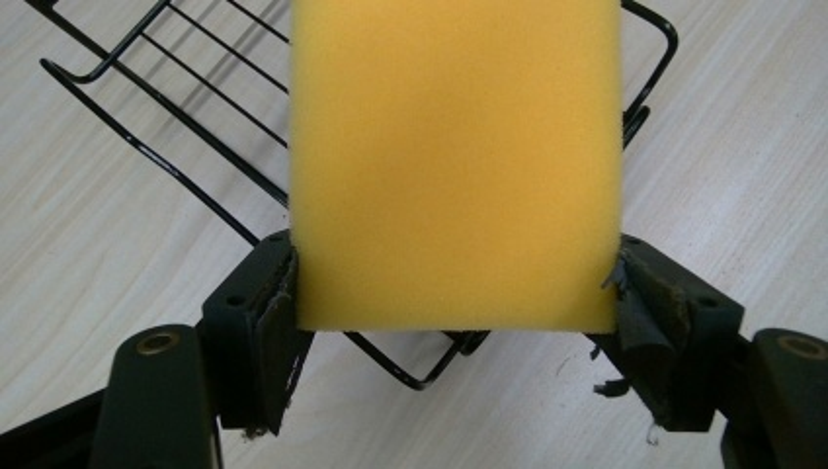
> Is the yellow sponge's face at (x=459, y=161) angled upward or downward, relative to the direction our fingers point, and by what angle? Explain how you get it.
Normal (right, down, forward): (-0.02, 0.02, -1.00)
Fingers: (0.00, -0.30, 0.95)
Result: upward by 16°
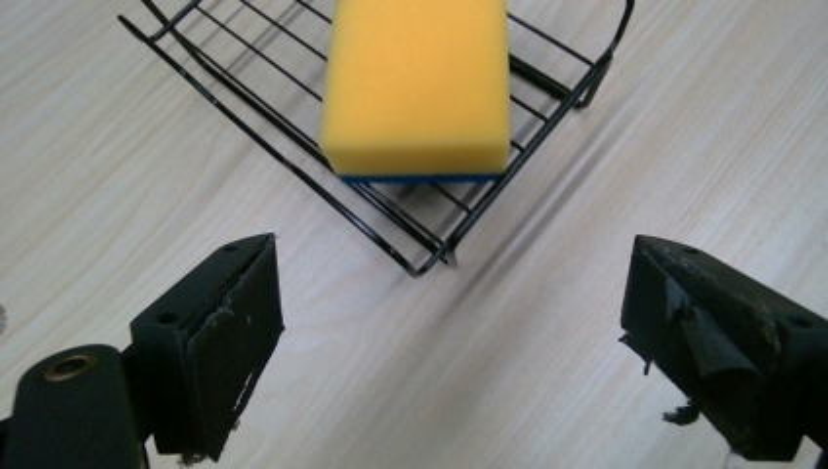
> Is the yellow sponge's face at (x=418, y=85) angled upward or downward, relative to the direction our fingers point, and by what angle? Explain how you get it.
Normal (right, down, forward): (-0.10, -0.27, -0.96)
Fingers: (0.00, -0.30, 0.95)
Result: upward by 33°
